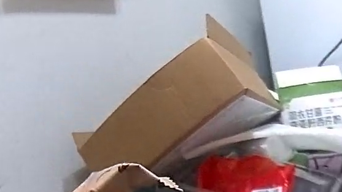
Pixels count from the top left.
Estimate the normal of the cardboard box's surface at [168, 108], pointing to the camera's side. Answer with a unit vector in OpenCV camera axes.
x=-0.39, y=-0.07, z=-0.92
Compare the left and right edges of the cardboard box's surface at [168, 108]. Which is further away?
Left.
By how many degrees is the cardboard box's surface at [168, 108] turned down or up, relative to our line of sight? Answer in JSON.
{"direction": "up", "degrees": 2}
